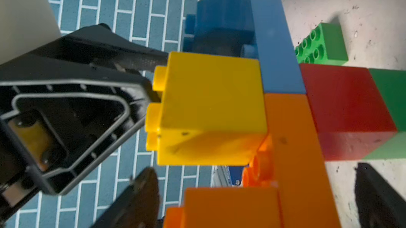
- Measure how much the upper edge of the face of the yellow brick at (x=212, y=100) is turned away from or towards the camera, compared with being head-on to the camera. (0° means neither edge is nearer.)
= 32° away
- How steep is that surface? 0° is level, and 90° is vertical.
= 87°
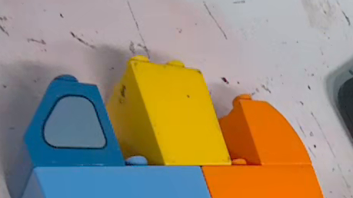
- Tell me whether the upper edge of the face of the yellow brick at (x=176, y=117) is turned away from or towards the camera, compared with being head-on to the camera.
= away
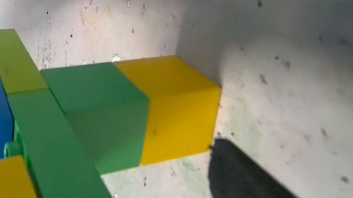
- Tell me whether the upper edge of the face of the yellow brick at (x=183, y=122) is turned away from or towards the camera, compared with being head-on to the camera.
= towards
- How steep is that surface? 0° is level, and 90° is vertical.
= 89°
